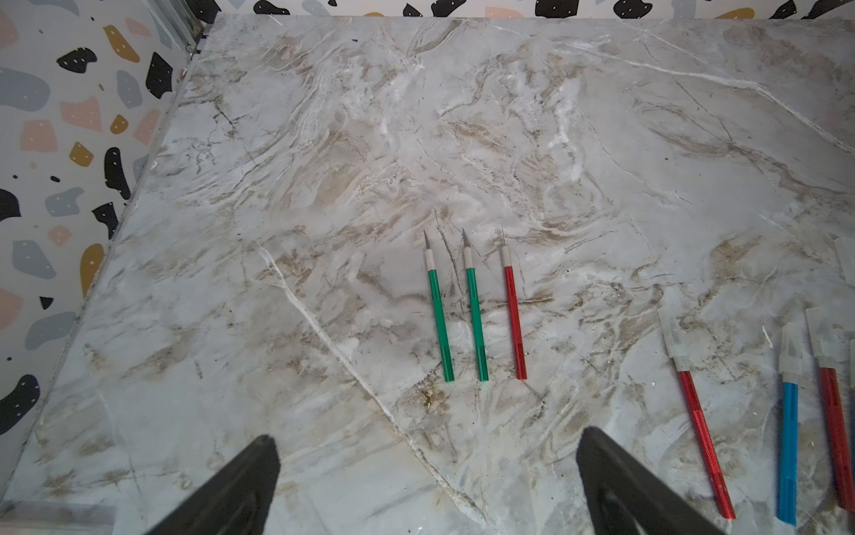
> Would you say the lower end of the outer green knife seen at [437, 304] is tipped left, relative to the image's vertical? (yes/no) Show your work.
Ends: lower [450, 381]; upper [425, 231]
Result: No.
